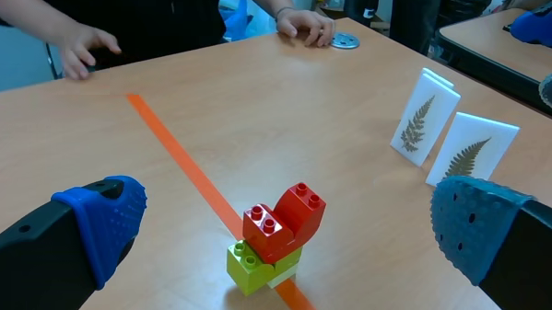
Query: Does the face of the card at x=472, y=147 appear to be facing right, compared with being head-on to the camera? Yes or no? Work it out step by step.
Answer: Normal (right, down, forward): x=-0.51, y=0.50, z=-0.70
Result: no
